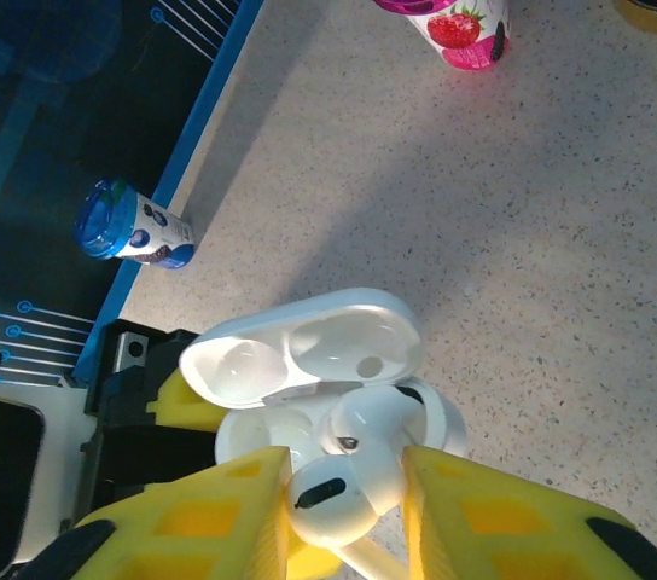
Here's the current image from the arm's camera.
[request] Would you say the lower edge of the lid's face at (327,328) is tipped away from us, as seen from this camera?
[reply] Yes.
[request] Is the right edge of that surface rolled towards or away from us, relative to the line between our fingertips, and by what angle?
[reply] 15 deg towards.
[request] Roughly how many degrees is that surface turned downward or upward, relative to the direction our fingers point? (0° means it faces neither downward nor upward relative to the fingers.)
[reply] 8 deg down.
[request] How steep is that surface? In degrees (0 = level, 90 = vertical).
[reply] 52 deg.
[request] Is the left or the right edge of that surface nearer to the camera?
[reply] Right.
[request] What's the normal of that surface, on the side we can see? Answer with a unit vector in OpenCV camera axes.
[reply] [-0.28, 0.53, -0.80]
